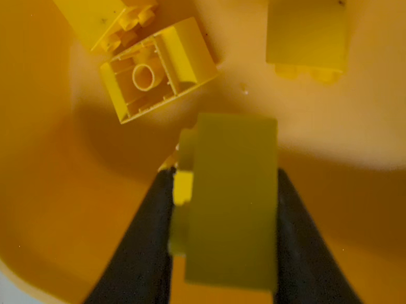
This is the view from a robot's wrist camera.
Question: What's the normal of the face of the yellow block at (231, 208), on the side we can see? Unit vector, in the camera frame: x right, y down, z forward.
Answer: x=-0.04, y=-0.24, z=-0.97

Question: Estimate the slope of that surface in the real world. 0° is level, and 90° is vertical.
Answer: 42°

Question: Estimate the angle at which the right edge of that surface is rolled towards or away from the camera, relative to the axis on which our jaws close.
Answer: 0°

